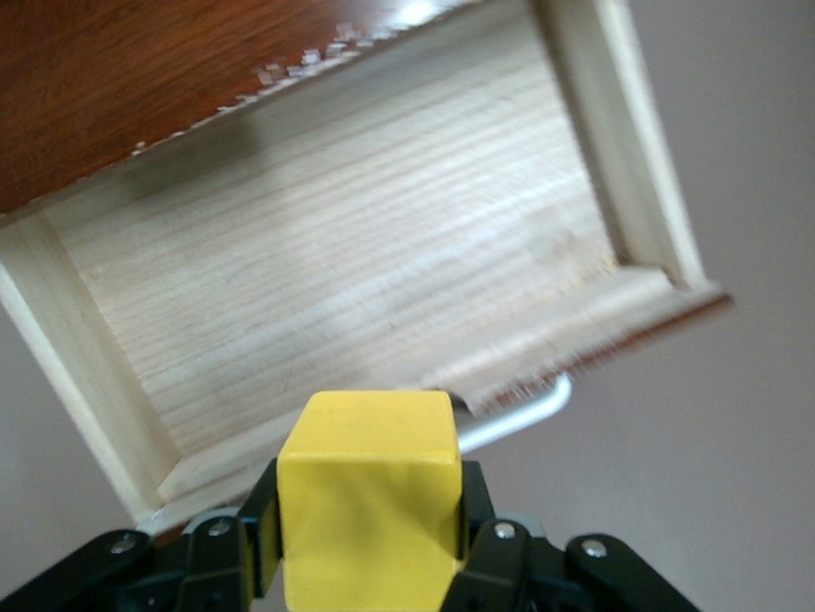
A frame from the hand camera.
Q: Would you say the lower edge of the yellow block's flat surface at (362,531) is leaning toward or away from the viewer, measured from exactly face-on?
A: Away
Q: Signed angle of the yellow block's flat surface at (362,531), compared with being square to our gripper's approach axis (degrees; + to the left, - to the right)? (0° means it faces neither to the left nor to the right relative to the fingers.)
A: 2
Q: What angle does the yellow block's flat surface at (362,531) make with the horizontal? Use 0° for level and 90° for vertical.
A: 5 degrees
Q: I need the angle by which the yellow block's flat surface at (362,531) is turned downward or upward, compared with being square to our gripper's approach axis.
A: 1 degree down
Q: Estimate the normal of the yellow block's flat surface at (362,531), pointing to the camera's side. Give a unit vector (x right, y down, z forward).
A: [-0.03, 0.13, -0.99]
